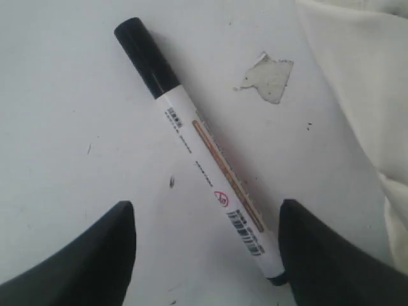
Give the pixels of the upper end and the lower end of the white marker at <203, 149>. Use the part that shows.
<124, 21> and <285, 282>
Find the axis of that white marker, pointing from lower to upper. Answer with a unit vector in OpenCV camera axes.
x=-0.52, y=-0.84, z=-0.14
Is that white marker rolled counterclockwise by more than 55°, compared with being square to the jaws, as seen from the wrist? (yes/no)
no
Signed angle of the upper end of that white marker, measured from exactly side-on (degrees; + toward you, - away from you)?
9
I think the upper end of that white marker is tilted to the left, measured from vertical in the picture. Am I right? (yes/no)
yes
